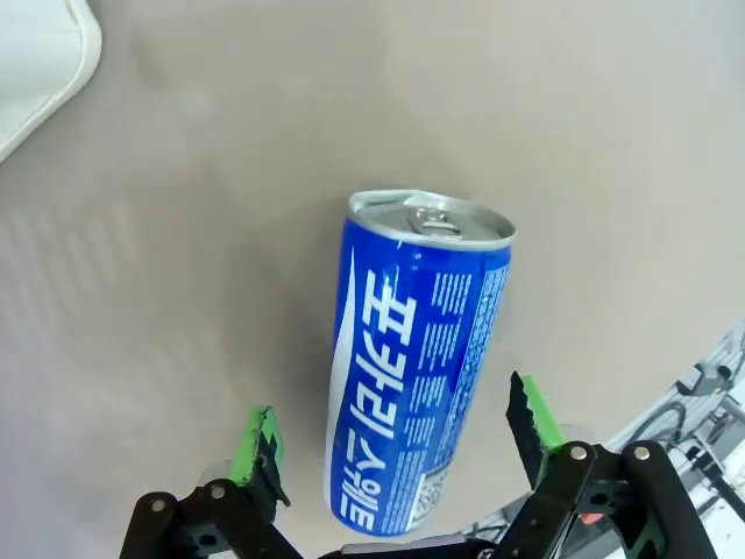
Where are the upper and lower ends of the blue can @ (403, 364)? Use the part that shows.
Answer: (429, 192) and (373, 536)
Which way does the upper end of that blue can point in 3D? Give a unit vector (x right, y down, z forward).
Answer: (0.09, -0.91, -0.40)
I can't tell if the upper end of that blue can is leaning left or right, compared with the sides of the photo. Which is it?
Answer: right
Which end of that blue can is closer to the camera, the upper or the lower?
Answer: the upper end
